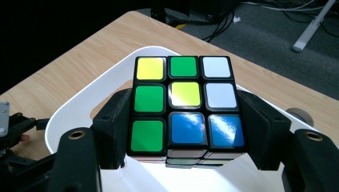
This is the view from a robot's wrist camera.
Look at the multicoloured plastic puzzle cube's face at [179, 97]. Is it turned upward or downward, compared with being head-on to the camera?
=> up
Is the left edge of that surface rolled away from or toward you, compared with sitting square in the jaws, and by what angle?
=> 1° away
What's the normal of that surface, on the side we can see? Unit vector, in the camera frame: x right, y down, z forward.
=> x=-0.01, y=-0.47, z=-0.88
